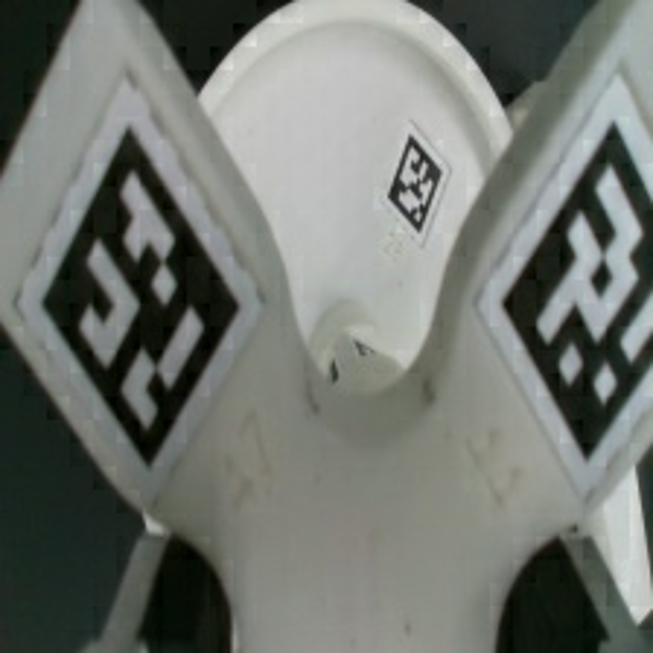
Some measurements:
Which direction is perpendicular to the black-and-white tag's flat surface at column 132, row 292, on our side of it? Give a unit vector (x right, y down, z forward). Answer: [0.03, 0.36, -0.93]
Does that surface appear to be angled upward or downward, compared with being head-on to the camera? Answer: down
